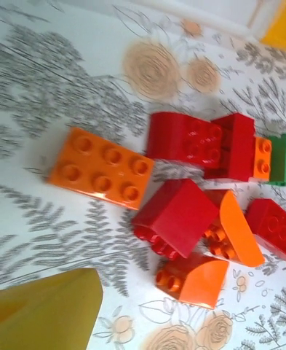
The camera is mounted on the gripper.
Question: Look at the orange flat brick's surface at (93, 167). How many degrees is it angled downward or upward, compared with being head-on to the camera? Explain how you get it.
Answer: Normal (right, down, forward): (0.38, -0.06, -0.92)
Result: Upward by 5 deg

